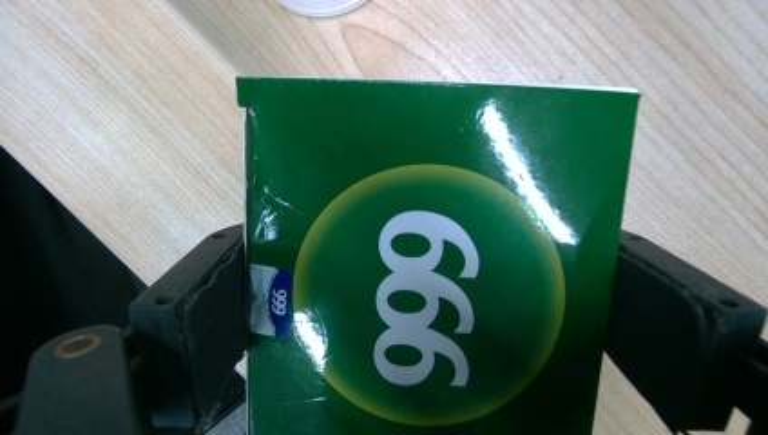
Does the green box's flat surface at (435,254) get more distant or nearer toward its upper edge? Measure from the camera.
nearer
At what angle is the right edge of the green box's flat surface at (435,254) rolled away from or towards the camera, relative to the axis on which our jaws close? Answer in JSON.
{"direction": "towards", "degrees": 3}
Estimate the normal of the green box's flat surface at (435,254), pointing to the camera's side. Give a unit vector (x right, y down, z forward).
x=-0.04, y=0.14, z=-0.99
